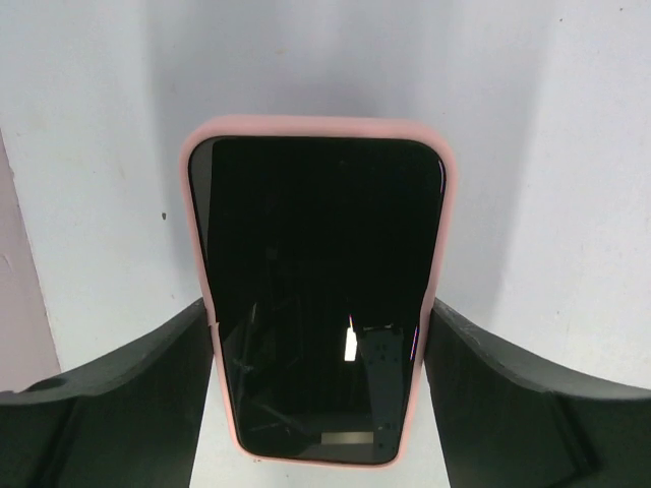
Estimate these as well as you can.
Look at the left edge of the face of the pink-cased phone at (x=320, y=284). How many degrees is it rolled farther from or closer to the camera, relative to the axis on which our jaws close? farther by 2°
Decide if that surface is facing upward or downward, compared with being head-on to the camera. down
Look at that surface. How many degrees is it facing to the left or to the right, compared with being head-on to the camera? left by 4°
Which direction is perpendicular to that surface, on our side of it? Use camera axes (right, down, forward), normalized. x=-0.05, y=0.40, z=-0.91
